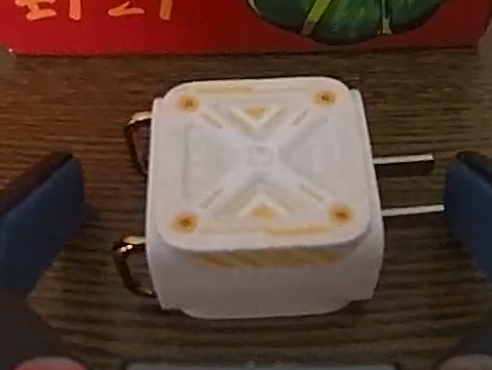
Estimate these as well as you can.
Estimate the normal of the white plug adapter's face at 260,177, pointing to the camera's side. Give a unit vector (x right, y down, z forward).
(-0.03, -0.52, -0.85)
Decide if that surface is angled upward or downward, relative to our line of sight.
up
